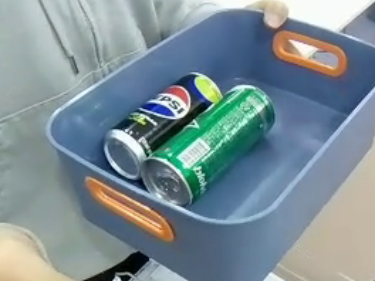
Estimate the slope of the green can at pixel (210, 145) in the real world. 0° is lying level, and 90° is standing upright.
1 deg
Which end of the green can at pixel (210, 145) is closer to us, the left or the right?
the left end
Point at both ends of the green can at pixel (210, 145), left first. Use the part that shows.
(154, 196) and (267, 95)
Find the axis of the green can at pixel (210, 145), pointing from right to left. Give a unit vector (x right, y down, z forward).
(-0.62, 0.54, -0.57)
